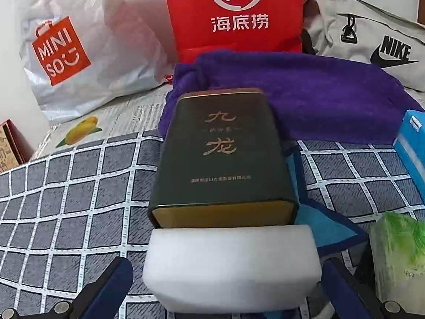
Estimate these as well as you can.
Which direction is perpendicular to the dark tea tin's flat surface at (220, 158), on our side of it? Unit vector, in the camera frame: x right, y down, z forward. (-0.12, -0.71, -0.69)
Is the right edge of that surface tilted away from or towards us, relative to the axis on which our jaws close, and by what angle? Towards by 5 degrees.
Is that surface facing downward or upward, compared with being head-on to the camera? Up.
